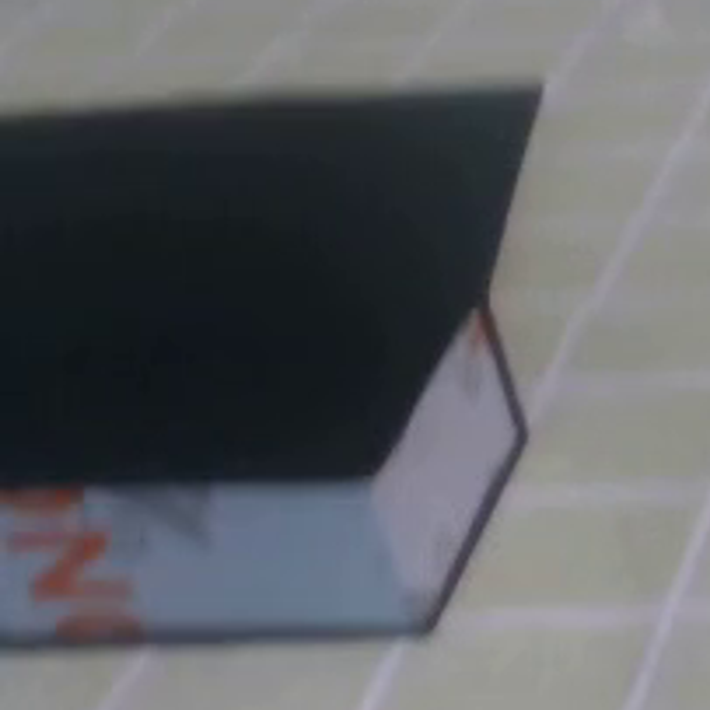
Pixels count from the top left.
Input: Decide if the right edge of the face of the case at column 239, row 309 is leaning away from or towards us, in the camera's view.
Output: Towards us.
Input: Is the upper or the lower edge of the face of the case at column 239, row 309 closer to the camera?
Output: The lower edge.
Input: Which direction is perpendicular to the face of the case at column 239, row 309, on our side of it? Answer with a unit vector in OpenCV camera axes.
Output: (-0.33, -0.73, -0.60)
